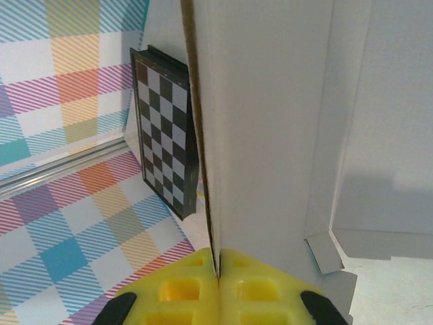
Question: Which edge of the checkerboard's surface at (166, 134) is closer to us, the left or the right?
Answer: The right edge

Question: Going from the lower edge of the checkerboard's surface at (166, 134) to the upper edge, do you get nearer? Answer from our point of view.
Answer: Yes

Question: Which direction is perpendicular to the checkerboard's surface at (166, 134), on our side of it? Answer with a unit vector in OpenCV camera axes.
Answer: [-0.72, 0.38, -0.57]

